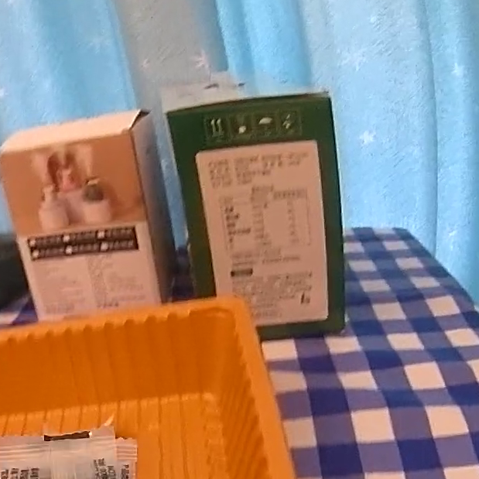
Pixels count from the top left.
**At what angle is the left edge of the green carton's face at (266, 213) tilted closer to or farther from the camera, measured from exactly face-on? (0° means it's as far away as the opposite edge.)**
closer by 10 degrees

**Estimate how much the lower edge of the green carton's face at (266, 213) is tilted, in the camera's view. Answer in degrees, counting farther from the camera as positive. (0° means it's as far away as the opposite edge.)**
17

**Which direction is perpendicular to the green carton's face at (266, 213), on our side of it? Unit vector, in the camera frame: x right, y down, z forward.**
[0.11, 0.32, -0.94]

